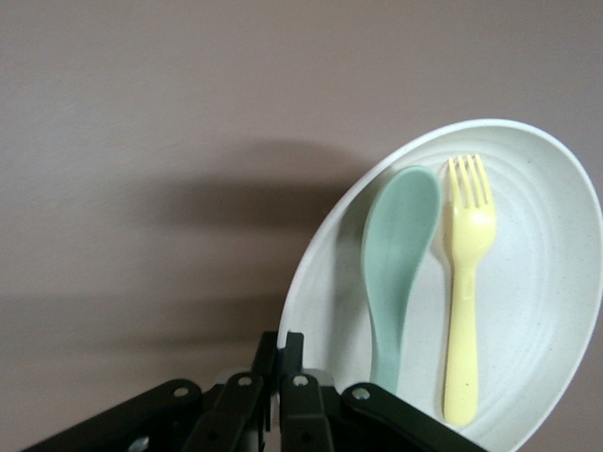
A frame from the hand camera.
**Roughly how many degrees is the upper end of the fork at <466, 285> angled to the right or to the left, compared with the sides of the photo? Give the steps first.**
Ends: upper <475, 155>; lower <455, 424>
Result: Right by 4°

